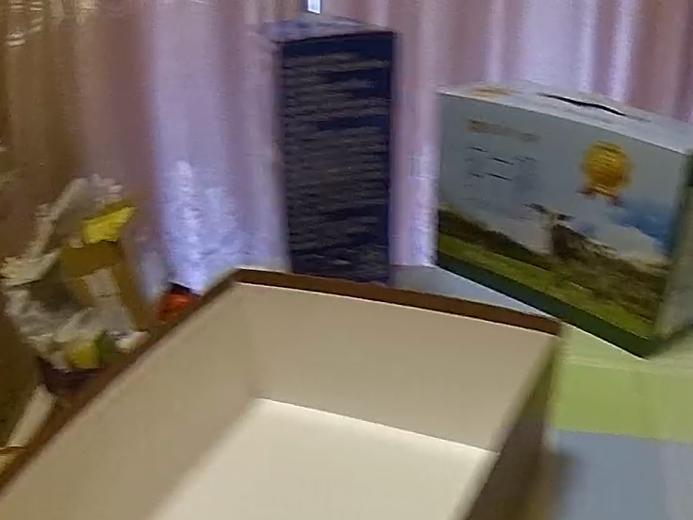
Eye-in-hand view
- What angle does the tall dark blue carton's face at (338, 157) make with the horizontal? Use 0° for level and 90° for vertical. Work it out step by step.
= Normal (right, down, forward): [0.22, 0.39, -0.90]
Up: [-0.06, -0.91, -0.41]
Result: 90 degrees
